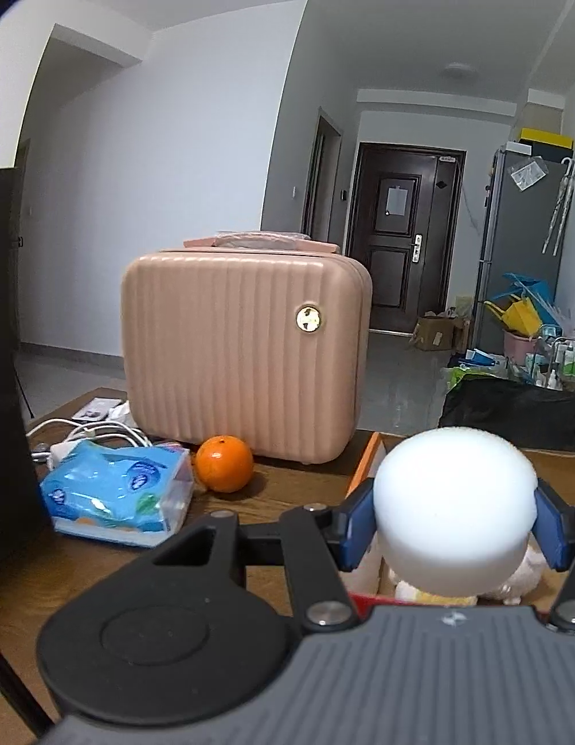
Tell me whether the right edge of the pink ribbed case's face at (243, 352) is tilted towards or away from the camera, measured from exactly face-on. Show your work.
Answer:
Normal (right, down, forward): x=-0.30, y=0.28, z=-0.91
Result: Towards.
